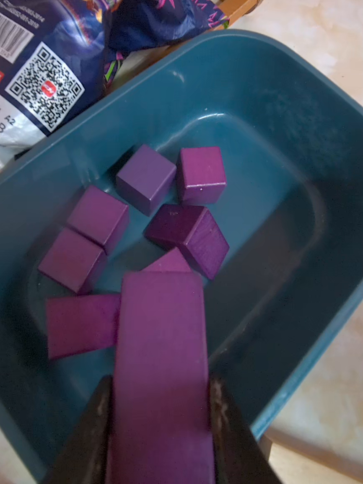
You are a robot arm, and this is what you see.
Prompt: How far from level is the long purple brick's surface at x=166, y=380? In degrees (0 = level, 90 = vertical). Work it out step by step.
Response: Normal (right, down, forward): (0.06, -0.41, -0.91)
Up: (0.15, -0.27, -0.95)
Result: 10 degrees

